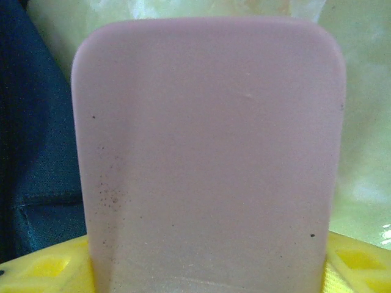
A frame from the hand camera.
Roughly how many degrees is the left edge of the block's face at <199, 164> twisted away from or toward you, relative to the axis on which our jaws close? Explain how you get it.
Normal (right, down, forward): (-0.09, 0.18, -0.98)
Line between the fingertips: (1.00, -0.03, -0.02)
Result: 4 degrees away from me
